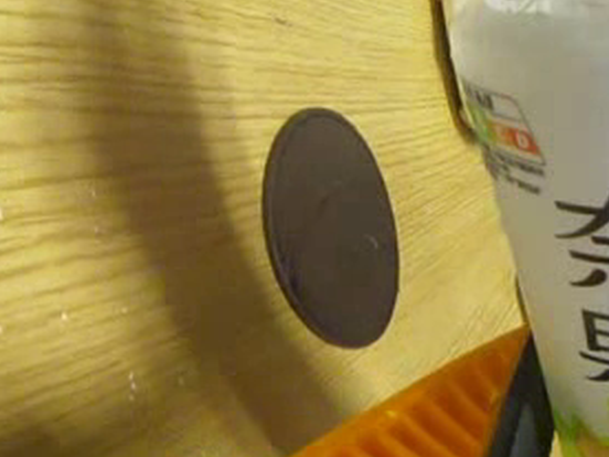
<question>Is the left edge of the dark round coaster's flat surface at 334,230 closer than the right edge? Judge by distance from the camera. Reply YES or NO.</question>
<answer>YES</answer>
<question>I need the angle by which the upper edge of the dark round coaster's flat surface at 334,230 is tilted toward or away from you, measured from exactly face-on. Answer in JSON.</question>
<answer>{"direction": "away", "degrees": 8}</answer>
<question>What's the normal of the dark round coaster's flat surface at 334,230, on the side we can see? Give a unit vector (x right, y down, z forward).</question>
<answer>(0.82, -0.07, -0.57)</answer>
